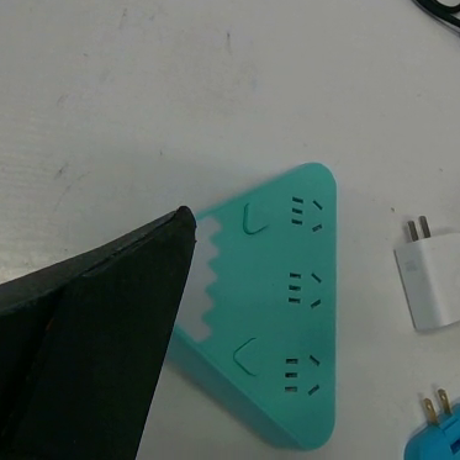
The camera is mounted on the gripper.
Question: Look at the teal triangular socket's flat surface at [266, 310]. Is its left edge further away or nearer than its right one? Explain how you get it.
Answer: Normal (right, down, forward): (0.49, -0.19, -0.85)
Result: Nearer.

